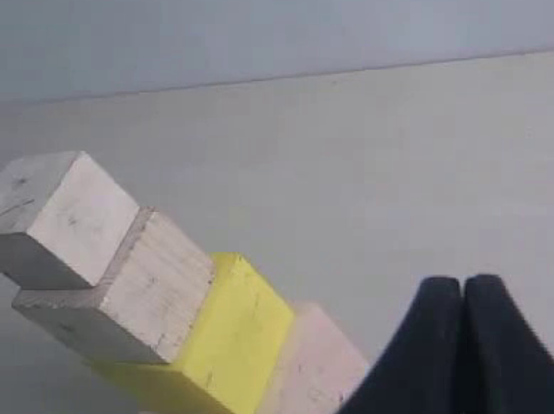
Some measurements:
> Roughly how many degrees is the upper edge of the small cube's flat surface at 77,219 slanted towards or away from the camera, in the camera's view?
5° away
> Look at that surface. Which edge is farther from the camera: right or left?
right
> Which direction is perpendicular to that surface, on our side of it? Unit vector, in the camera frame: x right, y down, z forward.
x=0.83, y=-0.08, z=-0.55
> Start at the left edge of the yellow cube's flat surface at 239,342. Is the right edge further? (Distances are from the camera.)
yes
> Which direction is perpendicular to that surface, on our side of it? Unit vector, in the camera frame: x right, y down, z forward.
x=0.81, y=-0.05, z=-0.58
